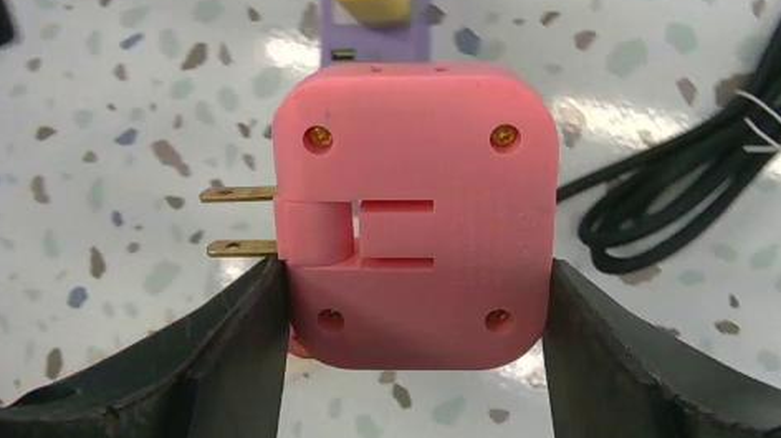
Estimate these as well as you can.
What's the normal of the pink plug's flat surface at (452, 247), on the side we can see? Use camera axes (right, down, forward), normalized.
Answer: [-0.09, 0.38, -0.92]
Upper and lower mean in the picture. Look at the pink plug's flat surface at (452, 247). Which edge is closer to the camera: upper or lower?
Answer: Upper.
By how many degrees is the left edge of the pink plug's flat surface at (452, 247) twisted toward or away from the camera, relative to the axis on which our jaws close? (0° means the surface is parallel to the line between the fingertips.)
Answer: 2° away.
